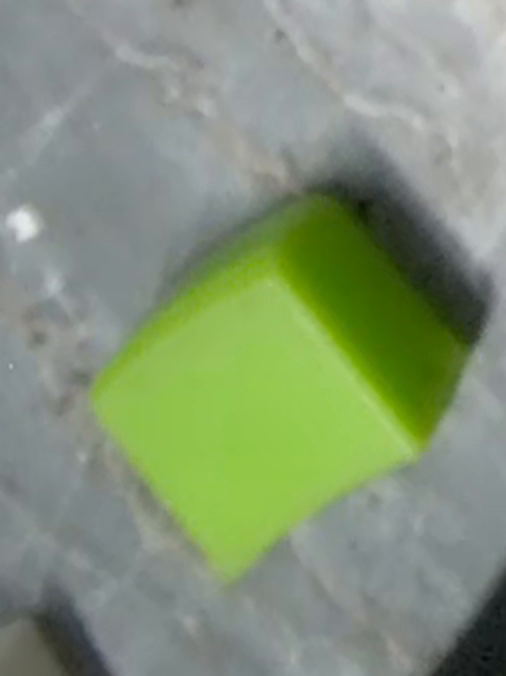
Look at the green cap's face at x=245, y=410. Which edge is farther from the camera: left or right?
Left

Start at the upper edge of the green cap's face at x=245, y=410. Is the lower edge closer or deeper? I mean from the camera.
Deeper

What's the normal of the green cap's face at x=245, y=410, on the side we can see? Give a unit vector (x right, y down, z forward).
[-0.43, 0.60, -0.68]

